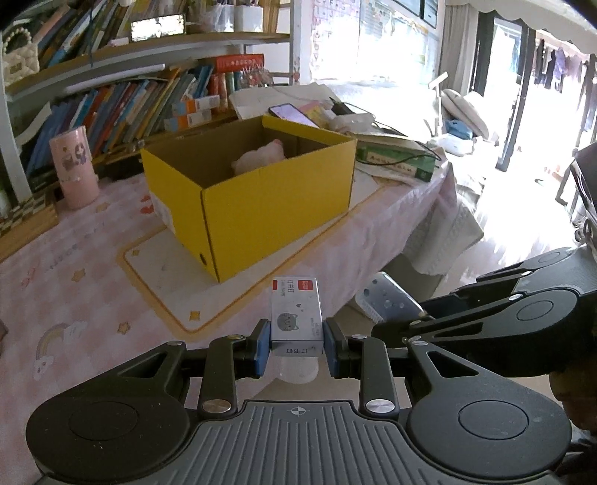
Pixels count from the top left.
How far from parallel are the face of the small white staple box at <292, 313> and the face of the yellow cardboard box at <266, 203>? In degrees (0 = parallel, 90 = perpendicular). 87°
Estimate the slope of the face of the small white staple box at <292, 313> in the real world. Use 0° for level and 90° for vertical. 6°
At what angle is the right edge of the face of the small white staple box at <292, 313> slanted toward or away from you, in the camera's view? 3° away
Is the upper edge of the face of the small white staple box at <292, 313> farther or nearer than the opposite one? farther
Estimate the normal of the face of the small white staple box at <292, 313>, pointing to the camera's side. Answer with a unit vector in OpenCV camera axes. [0.05, -0.84, -0.54]
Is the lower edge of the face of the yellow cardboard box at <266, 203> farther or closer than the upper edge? farther
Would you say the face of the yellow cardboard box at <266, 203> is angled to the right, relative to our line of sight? yep
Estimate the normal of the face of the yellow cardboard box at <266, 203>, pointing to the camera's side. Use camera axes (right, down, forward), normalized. [0.70, 0.46, -0.55]
